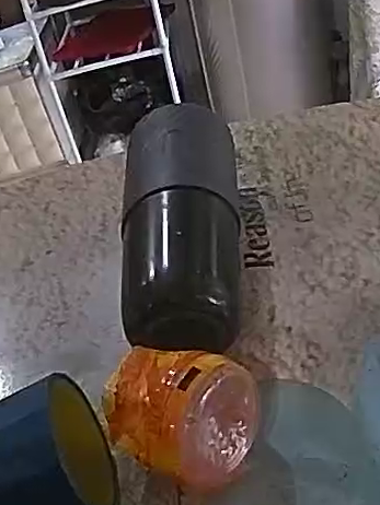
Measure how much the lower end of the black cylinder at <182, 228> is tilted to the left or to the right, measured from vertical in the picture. 0°
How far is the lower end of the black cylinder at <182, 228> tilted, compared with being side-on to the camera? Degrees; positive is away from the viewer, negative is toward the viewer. -44
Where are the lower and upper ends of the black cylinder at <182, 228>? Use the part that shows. <184, 351> and <183, 105>
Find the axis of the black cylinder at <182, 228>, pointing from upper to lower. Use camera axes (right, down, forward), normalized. x=0.02, y=0.76, z=-0.65
